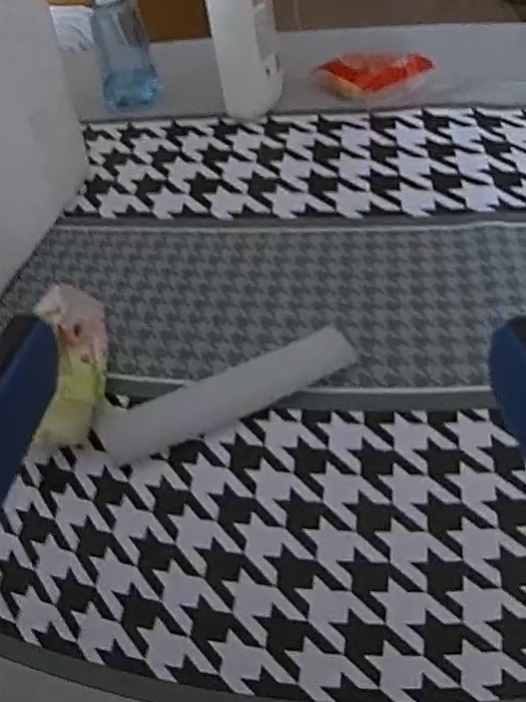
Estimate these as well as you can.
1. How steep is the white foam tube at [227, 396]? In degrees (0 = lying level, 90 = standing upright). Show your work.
Ends: right [351, 341]; left [101, 445]
Axis, left to right (right, down, forward): (0.91, -0.40, 0.14)
Up: (-0.13, -0.63, -0.76)
Result: 1 degree
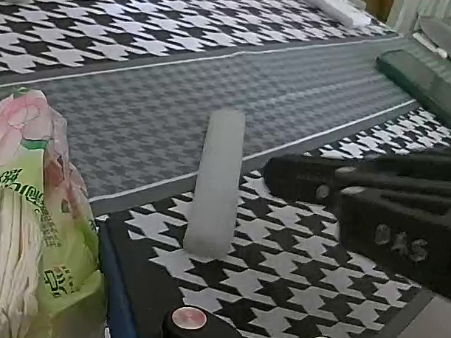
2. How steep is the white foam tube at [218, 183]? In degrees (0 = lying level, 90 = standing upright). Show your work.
Ends: upper [228, 108]; lower [205, 257]
Axis, lower to upper (right, down, forward): (0.08, -0.63, 0.77)
Up: (0.33, -0.71, -0.62)
Result: 0 degrees
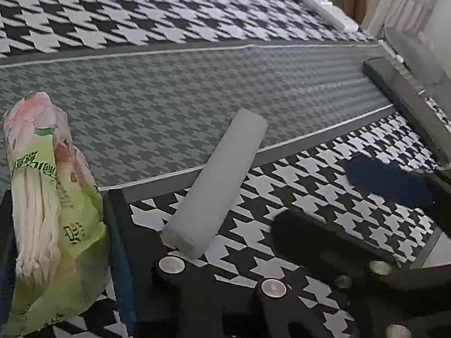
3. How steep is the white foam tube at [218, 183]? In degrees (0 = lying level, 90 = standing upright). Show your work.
Ends: upper [253, 112]; lower [177, 252]
Axis, lower to upper (right, down, forward): (0.34, -0.64, 0.69)
Up: (0.41, -0.59, -0.70)
Result: 2 degrees
